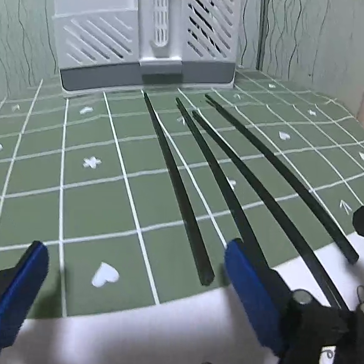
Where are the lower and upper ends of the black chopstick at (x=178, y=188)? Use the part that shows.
(x=209, y=285) and (x=144, y=91)

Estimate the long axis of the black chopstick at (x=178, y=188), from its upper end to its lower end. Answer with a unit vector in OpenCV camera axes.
[0.24, 0.67, -0.70]

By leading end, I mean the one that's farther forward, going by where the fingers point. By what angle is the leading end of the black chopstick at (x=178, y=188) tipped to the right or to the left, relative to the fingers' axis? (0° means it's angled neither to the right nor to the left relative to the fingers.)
7 degrees to the left.

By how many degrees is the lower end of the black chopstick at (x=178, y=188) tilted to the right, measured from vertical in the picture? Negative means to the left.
19

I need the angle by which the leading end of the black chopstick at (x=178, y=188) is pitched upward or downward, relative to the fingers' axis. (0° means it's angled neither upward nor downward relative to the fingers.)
26 degrees upward.

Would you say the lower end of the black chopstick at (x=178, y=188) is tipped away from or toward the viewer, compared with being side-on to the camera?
Toward the viewer.

